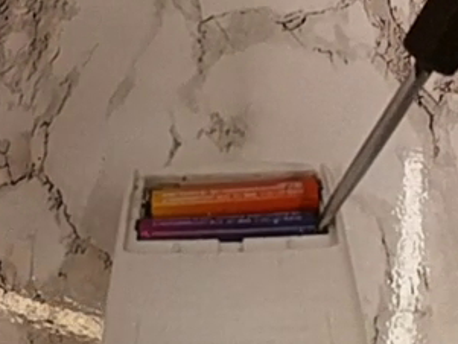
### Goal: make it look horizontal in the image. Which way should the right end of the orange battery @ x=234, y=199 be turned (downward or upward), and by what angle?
turn it downward by 5 degrees

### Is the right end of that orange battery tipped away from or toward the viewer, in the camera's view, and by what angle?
0 degrees

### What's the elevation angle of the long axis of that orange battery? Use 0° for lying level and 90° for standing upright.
4 degrees

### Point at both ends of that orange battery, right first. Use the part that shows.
x=319, y=191 and x=149, y=205

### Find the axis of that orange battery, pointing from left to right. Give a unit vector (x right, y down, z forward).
[1.00, -0.08, 0.00]

